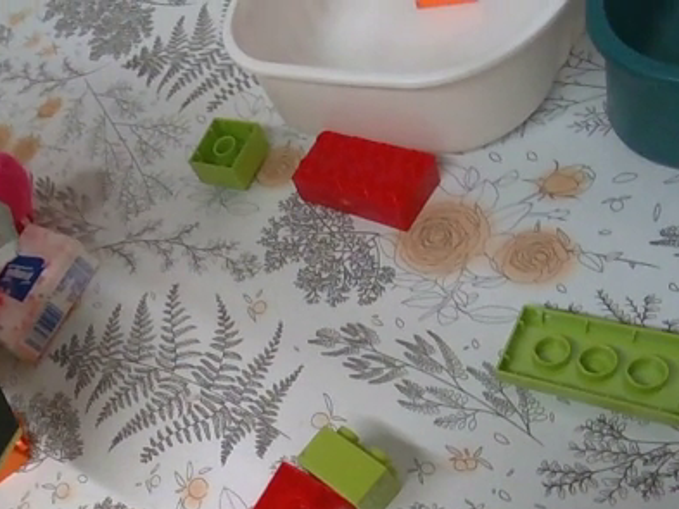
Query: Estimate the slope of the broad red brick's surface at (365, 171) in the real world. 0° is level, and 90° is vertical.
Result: 2 degrees.
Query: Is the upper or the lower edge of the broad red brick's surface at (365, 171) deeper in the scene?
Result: The upper edge.
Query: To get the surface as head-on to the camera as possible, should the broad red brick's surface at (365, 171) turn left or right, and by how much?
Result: Turn it right by 17 degrees.
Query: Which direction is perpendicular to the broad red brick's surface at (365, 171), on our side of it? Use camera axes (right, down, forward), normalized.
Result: (-0.26, -0.51, -0.82)
